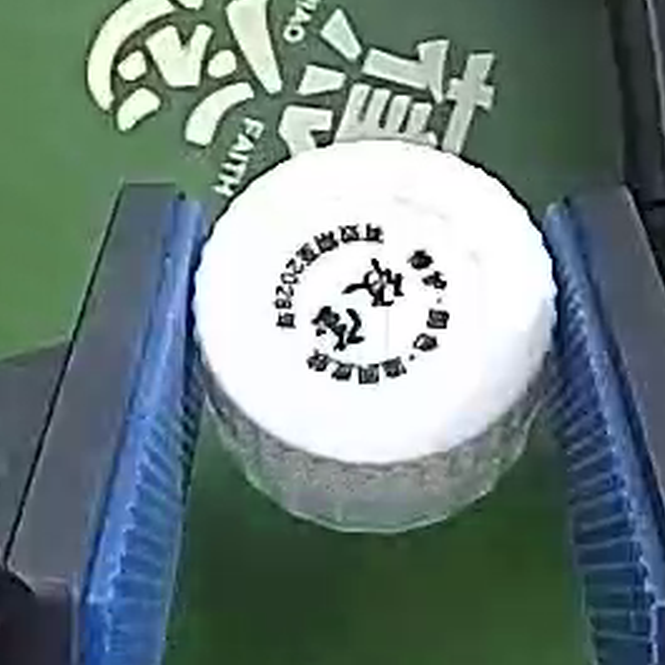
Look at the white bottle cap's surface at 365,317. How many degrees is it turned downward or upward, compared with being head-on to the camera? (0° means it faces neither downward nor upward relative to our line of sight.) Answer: up by 16 degrees
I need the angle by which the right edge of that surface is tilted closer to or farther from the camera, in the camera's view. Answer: closer by 7 degrees
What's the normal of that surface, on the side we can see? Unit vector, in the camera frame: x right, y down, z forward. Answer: x=-0.14, y=-0.26, z=-0.96
